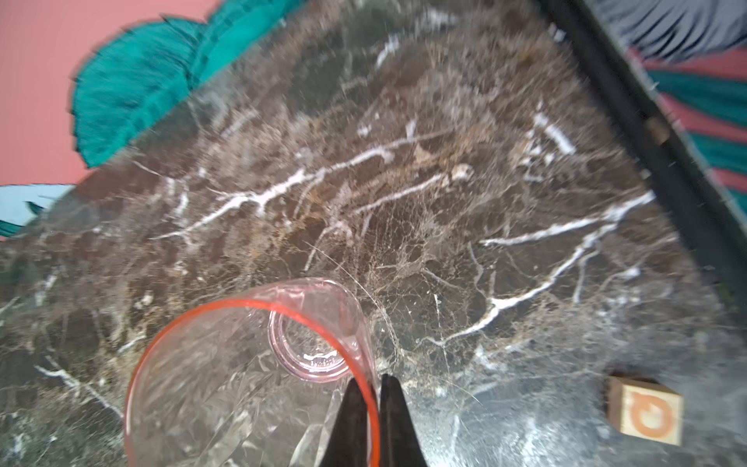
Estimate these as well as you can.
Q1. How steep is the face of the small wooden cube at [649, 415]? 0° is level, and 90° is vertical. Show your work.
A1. Normal (right, down, forward): x=-0.24, y=-0.06, z=-0.97
Up: x=-0.22, y=-0.08, z=-0.97
Result: 1°

